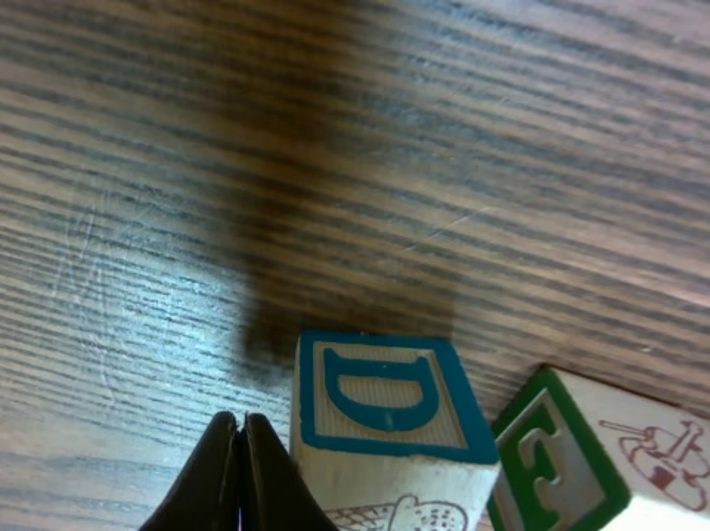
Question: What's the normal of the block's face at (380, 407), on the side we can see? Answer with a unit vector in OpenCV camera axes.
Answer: (0.14, -0.81, -0.57)

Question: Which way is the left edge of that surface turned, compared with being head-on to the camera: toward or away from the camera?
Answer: Toward

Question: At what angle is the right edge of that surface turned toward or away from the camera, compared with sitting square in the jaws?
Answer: 0°

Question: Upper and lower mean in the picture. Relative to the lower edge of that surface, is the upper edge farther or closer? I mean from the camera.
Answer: Farther

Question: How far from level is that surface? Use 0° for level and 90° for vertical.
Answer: 84°

